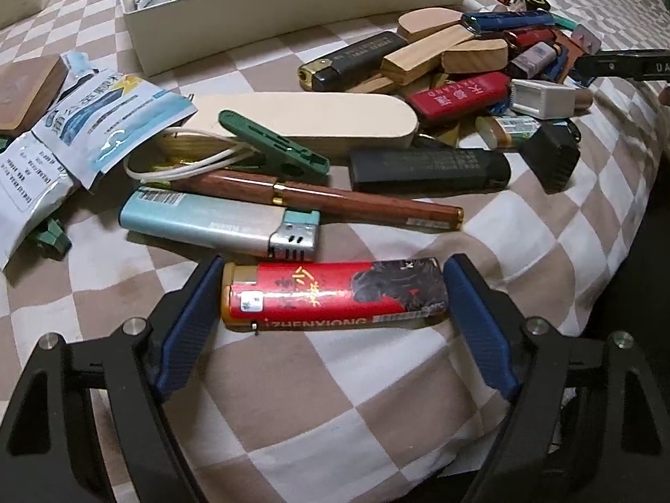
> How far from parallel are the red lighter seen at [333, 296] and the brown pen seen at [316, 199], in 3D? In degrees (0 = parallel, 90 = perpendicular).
11 degrees.
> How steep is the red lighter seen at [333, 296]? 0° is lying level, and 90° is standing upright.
5 degrees.
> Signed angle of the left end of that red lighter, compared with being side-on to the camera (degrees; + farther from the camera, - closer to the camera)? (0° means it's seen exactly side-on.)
-4
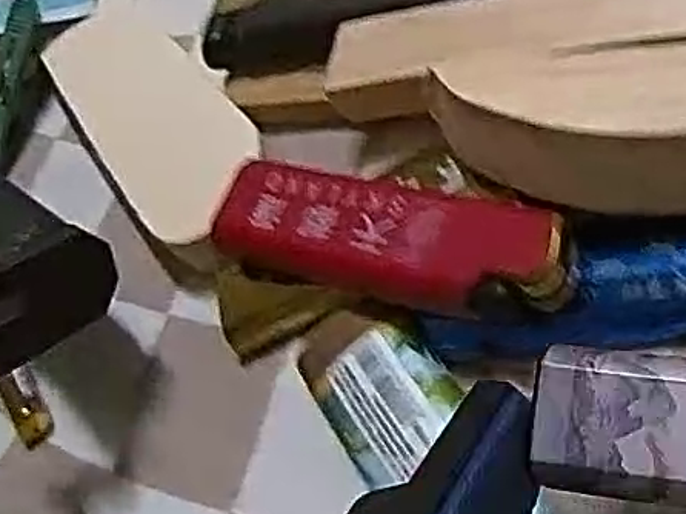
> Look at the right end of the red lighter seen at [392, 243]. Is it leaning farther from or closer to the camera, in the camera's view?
Closer.
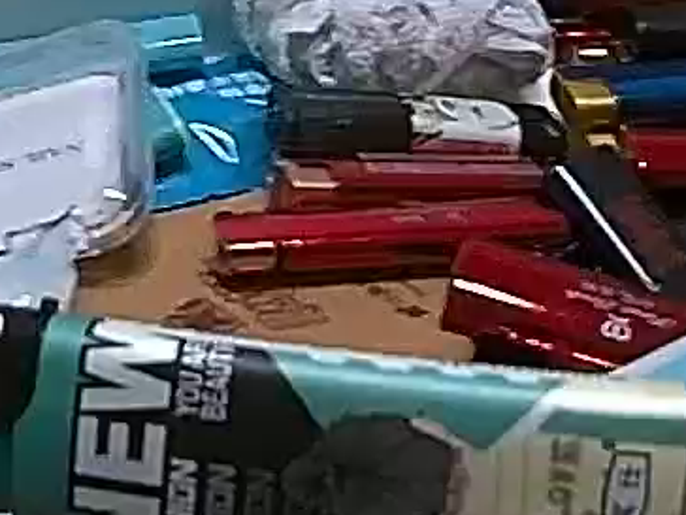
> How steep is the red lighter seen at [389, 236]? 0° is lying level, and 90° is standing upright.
2 degrees.
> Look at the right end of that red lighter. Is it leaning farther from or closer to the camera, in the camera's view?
Farther.
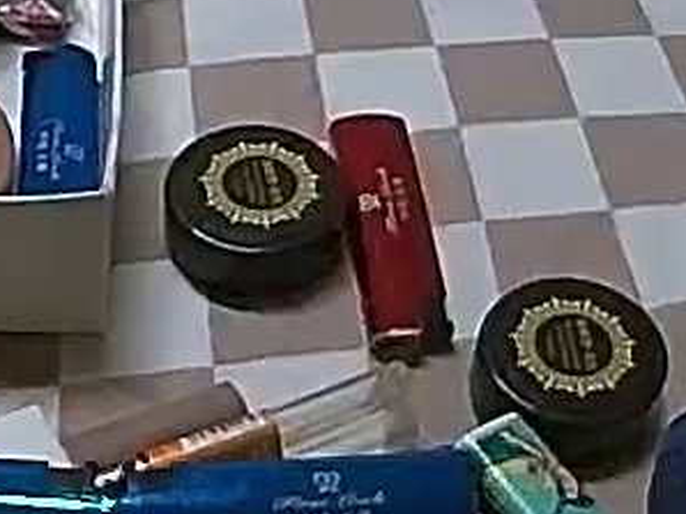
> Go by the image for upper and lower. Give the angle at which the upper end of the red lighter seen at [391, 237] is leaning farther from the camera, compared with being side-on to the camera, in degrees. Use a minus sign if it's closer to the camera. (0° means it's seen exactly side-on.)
40
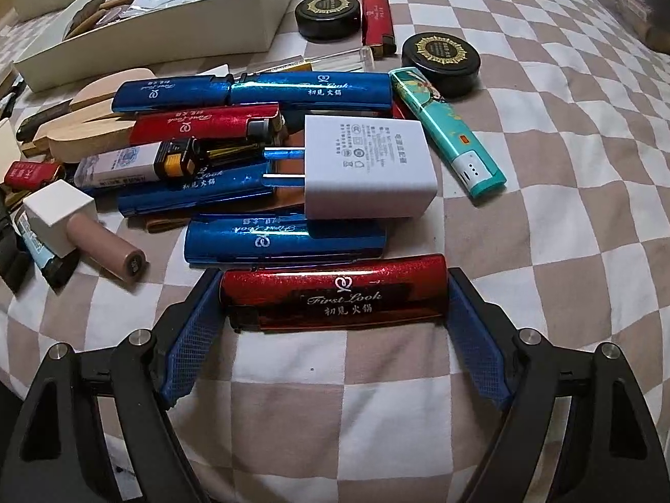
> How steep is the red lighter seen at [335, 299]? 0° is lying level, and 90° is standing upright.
0 degrees.
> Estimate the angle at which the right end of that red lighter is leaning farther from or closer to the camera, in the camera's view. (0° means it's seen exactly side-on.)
Closer by 2 degrees.
